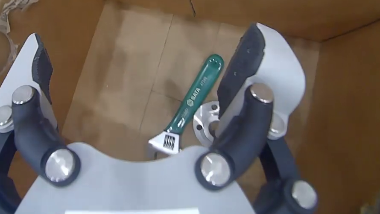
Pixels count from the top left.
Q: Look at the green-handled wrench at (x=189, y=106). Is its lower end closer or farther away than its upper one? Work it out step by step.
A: Ends: lower (x=155, y=161); upper (x=219, y=56)
Axis, upper to lower (right, down, forward): (-0.53, 0.82, 0.23)
Result: farther away
